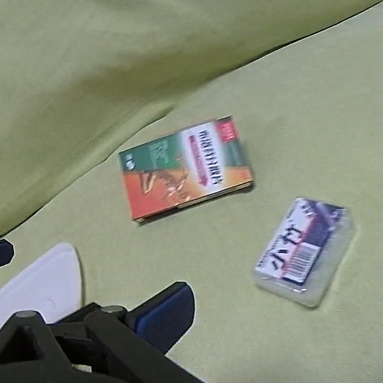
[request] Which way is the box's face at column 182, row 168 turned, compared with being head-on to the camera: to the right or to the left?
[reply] Left
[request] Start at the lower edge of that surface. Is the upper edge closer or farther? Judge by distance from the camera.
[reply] Farther
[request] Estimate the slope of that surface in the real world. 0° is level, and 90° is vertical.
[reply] 38 degrees
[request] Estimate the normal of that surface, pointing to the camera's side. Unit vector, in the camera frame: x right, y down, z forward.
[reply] x=-0.21, y=-0.25, z=-0.94
